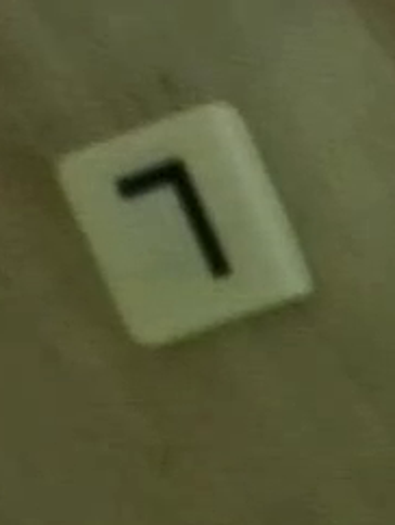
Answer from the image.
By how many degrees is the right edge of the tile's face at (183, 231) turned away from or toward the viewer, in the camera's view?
30 deg toward

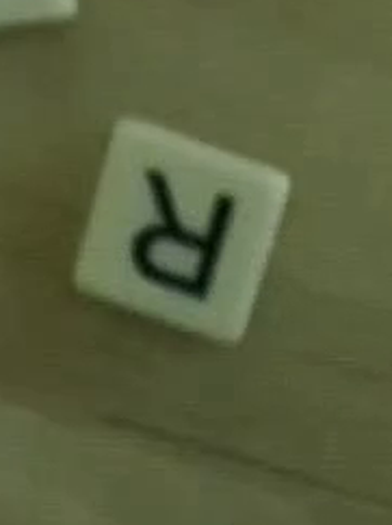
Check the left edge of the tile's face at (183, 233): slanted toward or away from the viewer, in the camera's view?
Away

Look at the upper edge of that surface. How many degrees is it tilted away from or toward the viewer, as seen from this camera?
8 deg toward

